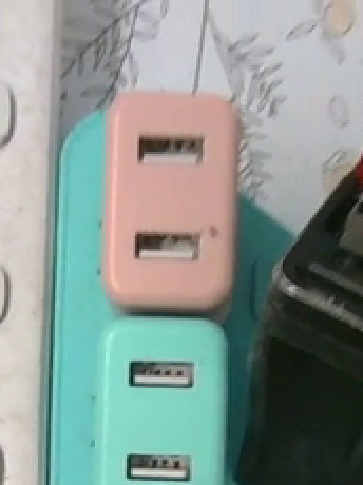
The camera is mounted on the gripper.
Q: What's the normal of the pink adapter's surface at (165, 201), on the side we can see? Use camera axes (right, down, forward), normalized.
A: x=0.05, y=-0.20, z=-0.98
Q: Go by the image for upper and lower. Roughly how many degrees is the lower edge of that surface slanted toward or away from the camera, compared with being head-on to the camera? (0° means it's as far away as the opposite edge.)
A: Toward the camera by 14 deg.
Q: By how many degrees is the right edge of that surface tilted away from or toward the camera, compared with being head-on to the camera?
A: Away from the camera by 2 deg.
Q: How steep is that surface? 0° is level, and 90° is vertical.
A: 9 deg.
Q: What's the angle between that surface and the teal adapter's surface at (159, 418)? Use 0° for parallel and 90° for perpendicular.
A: 4 deg.
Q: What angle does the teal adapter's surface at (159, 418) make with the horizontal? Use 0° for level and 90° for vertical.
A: 11 deg.
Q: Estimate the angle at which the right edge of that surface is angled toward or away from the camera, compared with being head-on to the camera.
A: Toward the camera by 1 deg.
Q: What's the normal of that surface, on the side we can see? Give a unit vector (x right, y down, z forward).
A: x=0.01, y=-0.25, z=-0.97
